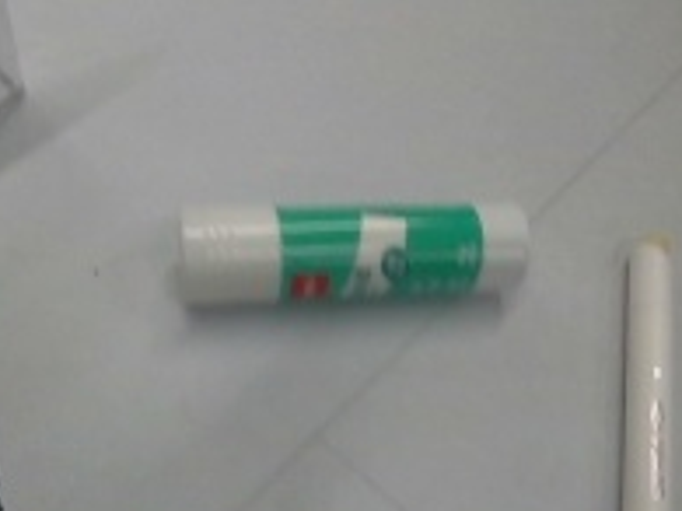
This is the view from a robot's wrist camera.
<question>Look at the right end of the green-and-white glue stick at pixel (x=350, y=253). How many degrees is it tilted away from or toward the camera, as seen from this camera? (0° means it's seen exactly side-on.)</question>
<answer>16° away</answer>
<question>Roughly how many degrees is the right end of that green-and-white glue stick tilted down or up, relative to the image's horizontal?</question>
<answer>1° up</answer>
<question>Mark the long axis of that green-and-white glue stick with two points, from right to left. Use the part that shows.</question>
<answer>(x=526, y=250) and (x=178, y=257)</answer>
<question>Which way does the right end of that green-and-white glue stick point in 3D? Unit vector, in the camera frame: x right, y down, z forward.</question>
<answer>(0.97, -0.02, 0.25)</answer>
